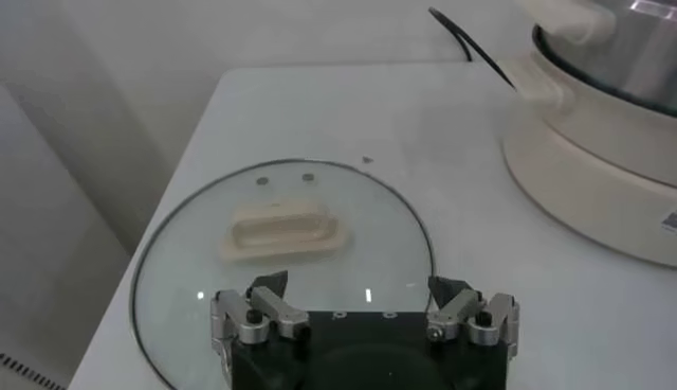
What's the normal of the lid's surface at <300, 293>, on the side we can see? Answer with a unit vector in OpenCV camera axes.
[-0.01, -0.69, -0.72]

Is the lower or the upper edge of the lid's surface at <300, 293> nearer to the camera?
the lower edge

